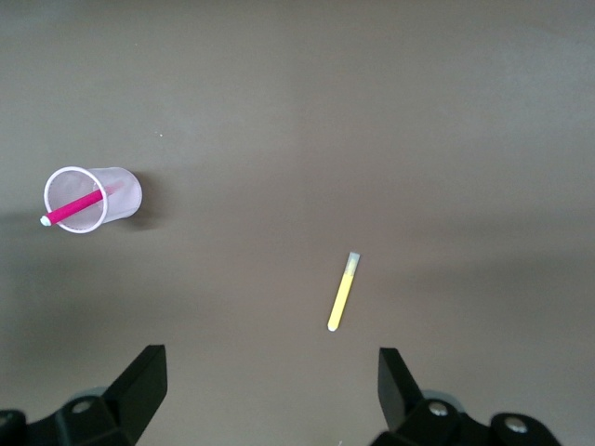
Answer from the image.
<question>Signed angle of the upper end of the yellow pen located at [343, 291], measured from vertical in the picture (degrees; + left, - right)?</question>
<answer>-18</answer>
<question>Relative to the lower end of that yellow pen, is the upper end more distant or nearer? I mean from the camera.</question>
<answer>nearer</answer>
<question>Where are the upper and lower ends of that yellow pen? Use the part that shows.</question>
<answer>[355, 252] and [331, 331]</answer>
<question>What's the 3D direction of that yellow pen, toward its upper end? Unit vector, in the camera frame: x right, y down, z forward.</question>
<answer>x=0.26, y=-0.95, z=-0.20</answer>
